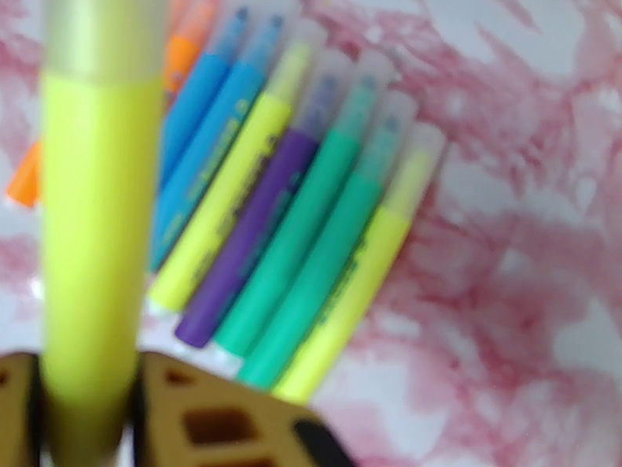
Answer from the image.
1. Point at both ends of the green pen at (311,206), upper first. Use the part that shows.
(382,53) and (223,350)
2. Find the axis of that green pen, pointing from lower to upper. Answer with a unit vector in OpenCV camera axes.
[0.49, -0.87, 0.04]
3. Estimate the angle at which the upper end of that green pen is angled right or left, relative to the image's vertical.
28° right
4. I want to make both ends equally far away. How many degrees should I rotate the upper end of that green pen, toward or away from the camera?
Turn it 5° toward the camera
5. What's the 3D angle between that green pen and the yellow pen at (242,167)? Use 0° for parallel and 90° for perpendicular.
1°
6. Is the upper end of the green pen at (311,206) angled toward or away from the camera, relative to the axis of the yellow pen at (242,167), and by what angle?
0°
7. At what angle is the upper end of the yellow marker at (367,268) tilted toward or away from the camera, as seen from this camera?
2° away from the camera
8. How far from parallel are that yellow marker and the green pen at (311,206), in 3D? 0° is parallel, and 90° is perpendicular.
1°
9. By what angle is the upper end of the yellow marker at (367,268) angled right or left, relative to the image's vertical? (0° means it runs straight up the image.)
28° right
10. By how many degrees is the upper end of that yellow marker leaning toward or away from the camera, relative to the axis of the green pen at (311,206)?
0°
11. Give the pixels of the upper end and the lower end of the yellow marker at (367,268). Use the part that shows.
(432,125) and (285,401)
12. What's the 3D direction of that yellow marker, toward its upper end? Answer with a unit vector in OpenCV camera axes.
[0.47, -0.88, 0.04]
